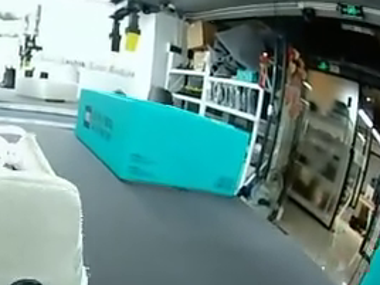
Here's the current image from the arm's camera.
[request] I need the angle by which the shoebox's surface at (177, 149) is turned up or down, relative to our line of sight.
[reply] Down by 18°
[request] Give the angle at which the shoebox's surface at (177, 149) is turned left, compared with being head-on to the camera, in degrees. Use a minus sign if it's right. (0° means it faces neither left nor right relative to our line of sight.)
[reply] -32
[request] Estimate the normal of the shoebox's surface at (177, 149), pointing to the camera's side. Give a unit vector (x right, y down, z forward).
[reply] (0.54, 0.25, -0.80)
